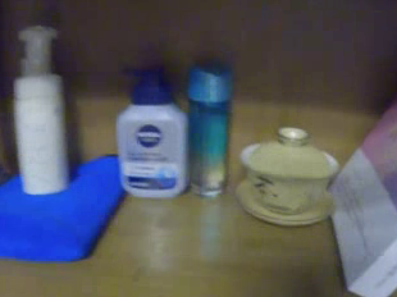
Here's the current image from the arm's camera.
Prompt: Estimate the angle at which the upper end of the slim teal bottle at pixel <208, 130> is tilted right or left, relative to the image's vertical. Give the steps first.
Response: Ends: upper <209, 64>; lower <207, 196>
Result: right by 1 deg

